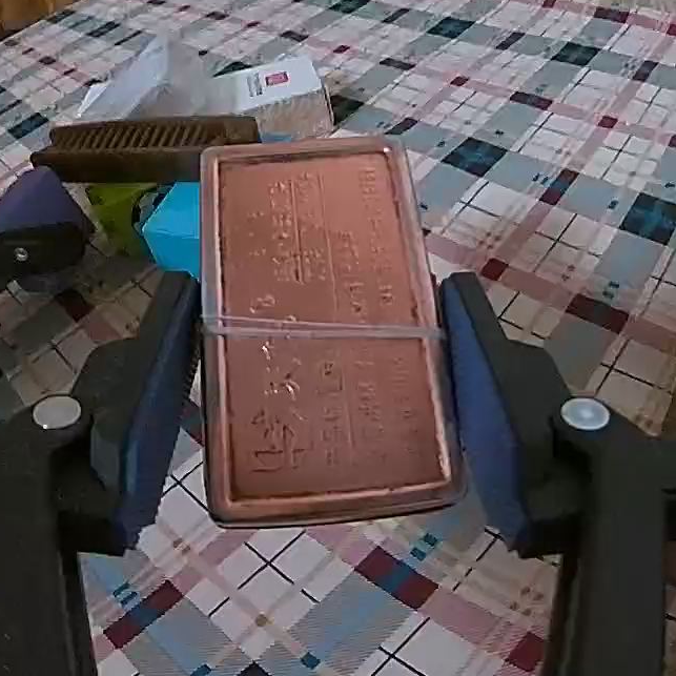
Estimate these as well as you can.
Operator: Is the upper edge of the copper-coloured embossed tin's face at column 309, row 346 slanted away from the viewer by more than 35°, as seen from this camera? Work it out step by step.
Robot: Normal (right, down, forward): x=0.02, y=-0.33, z=-0.94
Result: No.
